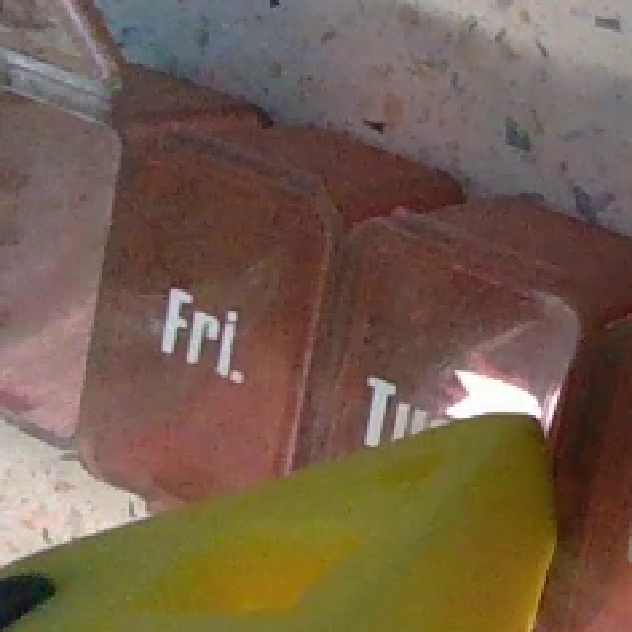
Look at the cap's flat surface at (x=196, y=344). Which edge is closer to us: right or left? Right.
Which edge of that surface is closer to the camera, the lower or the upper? Upper.
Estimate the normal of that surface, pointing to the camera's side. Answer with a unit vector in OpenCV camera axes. [-0.69, 0.23, -0.68]
